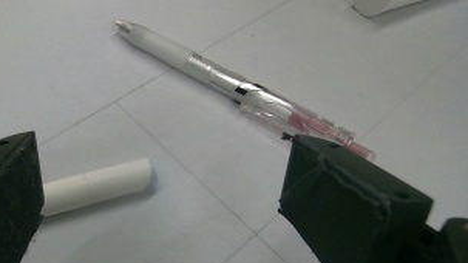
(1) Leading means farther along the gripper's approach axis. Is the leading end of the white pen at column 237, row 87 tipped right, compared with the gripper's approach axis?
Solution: No.
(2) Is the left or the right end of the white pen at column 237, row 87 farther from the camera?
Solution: Left.
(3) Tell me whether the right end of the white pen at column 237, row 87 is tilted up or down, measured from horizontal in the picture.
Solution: Down.
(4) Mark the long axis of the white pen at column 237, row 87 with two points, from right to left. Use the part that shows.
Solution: column 371, row 158 and column 114, row 24
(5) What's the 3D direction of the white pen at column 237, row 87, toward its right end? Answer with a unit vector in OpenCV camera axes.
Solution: x=0.84, y=0.50, z=-0.18
